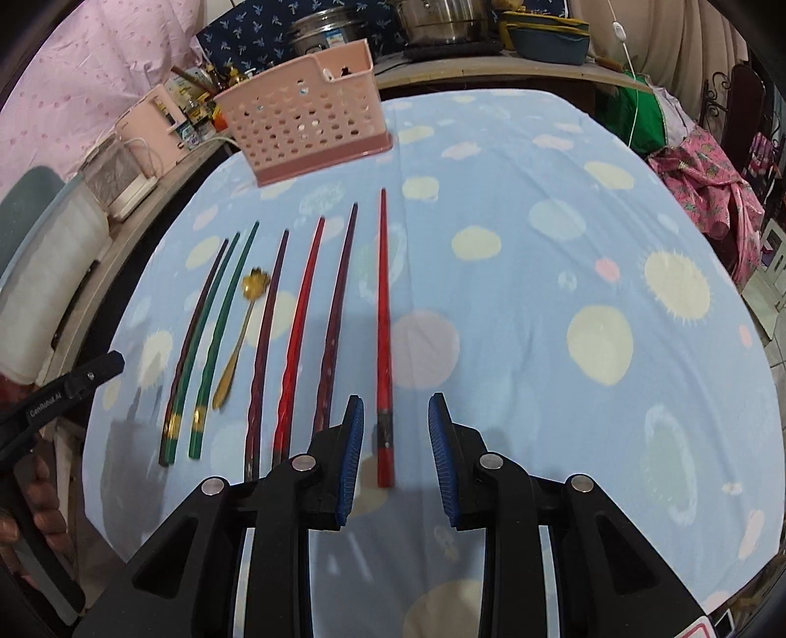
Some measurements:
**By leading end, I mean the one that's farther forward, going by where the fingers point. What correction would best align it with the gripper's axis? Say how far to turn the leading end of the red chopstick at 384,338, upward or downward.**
Turn it downward by 44 deg

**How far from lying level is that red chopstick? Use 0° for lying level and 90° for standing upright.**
0 deg

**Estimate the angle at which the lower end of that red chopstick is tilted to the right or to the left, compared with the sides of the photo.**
0 deg

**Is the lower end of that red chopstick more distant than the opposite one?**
No

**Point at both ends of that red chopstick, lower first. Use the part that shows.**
386,487 and 383,188

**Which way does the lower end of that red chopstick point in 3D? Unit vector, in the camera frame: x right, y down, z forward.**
(0.02, 0.83, -0.55)

